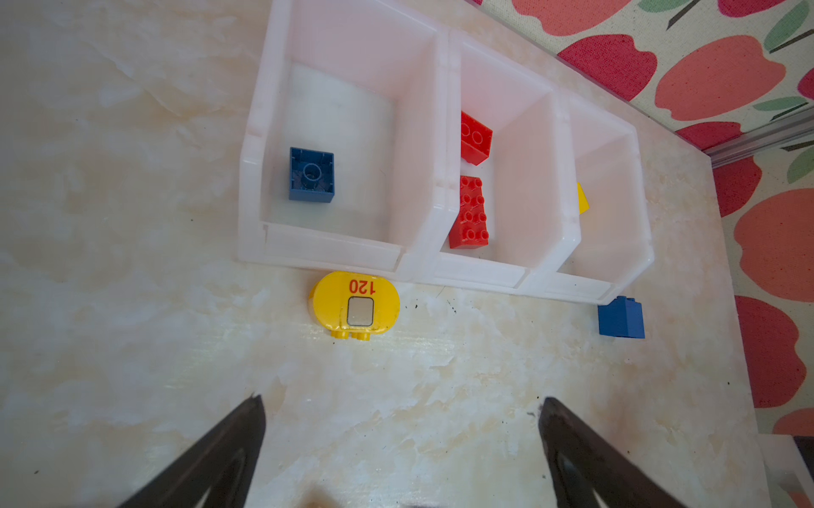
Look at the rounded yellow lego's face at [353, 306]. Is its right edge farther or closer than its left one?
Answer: Farther.
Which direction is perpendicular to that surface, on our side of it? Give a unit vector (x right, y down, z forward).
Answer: [0.42, -0.18, -0.89]
